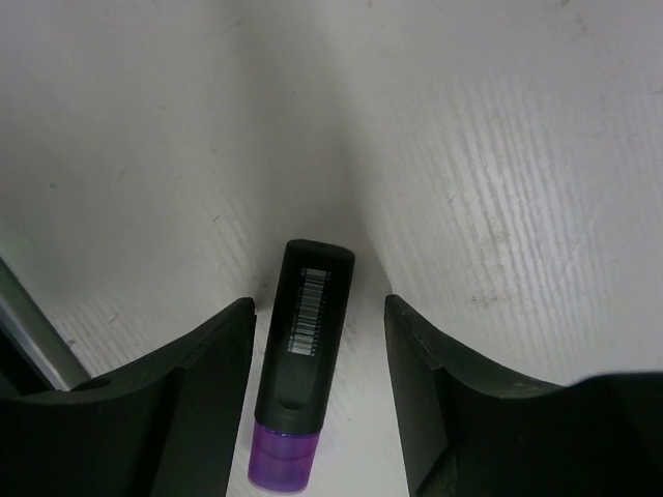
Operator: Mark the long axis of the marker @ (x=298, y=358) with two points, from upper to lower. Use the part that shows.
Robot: (x=317, y=242) and (x=277, y=492)
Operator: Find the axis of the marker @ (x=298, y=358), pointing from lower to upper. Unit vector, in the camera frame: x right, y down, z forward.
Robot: [0.16, -0.95, -0.28]
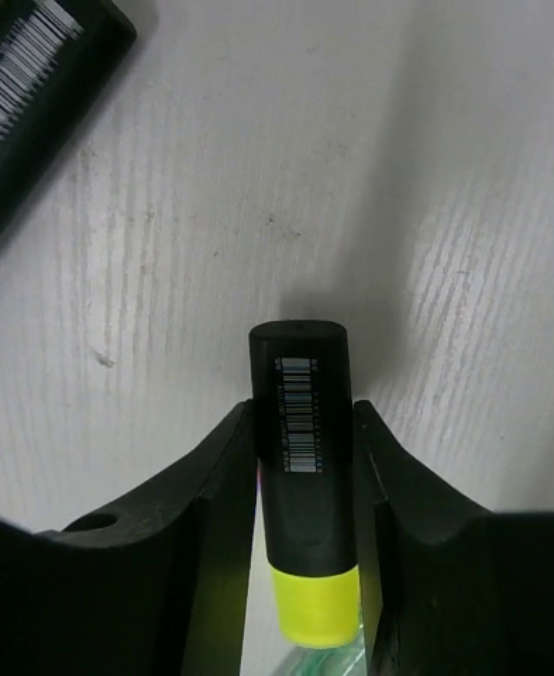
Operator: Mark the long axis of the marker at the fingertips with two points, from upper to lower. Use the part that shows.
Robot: (x=298, y=320) and (x=315, y=648)
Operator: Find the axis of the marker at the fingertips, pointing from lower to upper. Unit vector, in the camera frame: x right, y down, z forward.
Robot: [-0.06, -0.93, -0.36]
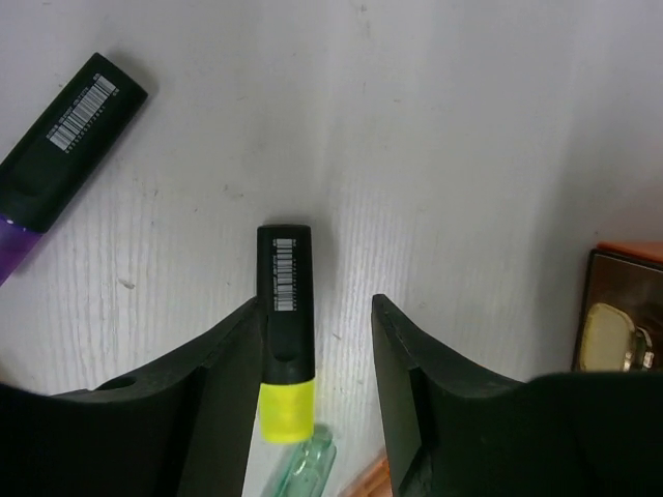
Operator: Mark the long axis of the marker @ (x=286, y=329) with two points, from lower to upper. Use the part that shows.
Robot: (x=286, y=443) and (x=286, y=225)
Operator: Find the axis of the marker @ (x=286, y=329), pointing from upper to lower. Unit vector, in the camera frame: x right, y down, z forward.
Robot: [-0.02, 0.99, 0.13]
